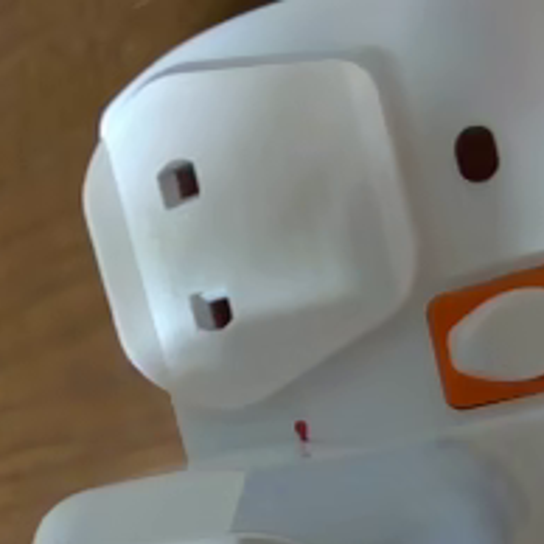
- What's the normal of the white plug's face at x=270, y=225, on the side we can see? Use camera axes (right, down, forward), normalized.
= [-0.46, 0.06, -0.89]
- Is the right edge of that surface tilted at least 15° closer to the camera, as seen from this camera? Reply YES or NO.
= YES
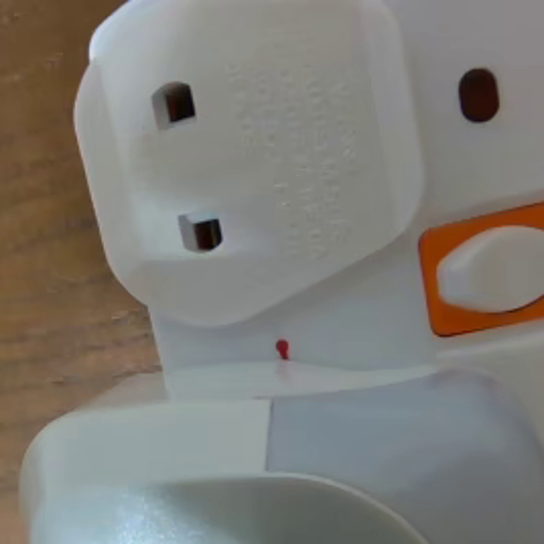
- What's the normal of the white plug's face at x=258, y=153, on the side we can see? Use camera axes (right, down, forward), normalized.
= [-0.25, 0.12, -0.96]
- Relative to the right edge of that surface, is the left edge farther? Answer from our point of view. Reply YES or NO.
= YES
